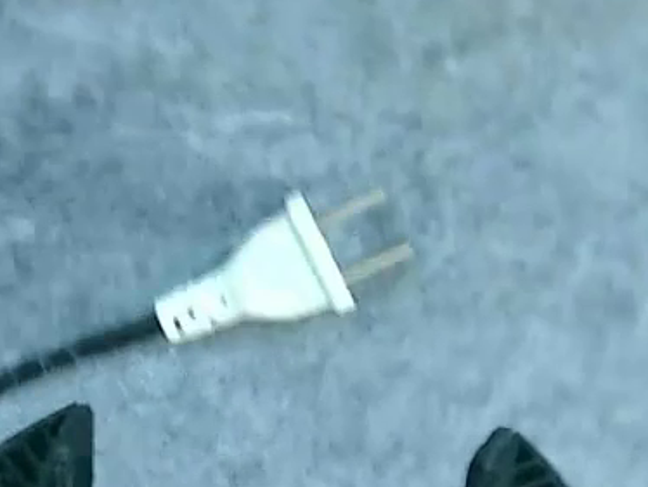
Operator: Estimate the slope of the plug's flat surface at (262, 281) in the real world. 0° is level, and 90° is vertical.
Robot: 6°.
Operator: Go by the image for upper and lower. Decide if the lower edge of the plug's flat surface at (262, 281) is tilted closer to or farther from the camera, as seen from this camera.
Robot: Farther from the camera.
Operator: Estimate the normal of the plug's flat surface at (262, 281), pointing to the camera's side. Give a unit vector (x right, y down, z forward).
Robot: x=-0.01, y=0.18, z=-0.98
